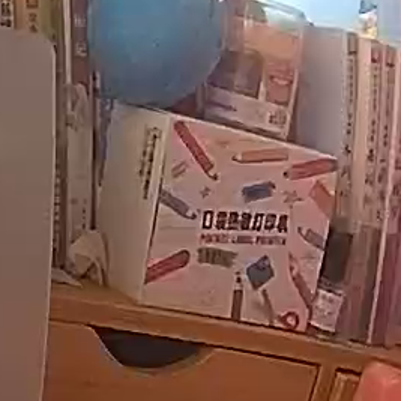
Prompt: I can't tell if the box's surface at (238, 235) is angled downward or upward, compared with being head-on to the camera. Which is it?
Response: down

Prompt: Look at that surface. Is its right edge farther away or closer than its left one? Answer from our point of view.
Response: farther away

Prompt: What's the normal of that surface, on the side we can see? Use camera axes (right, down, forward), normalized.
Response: x=0.55, y=0.17, z=-0.82

